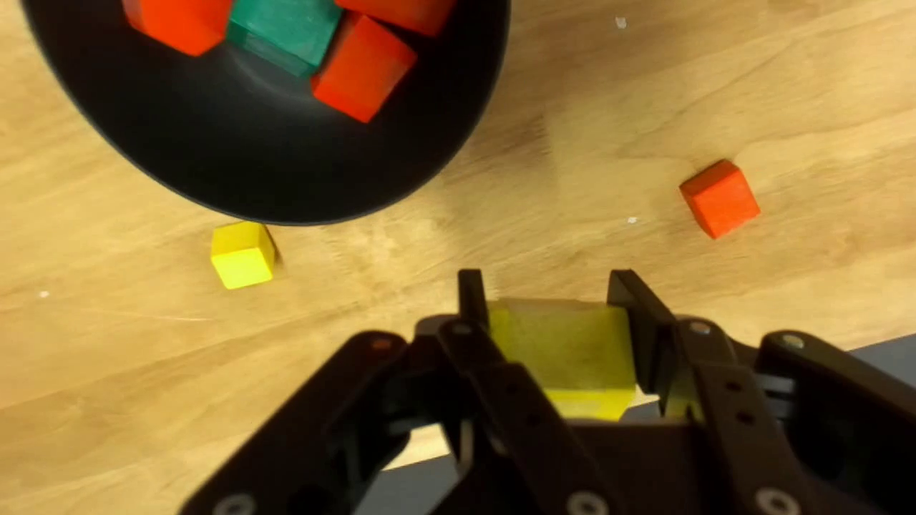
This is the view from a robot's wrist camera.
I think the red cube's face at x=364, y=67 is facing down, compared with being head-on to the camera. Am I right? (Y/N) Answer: Y
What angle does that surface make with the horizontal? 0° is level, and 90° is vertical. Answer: 15 degrees
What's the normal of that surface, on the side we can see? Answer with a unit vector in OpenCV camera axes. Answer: (0.25, 0.56, -0.79)
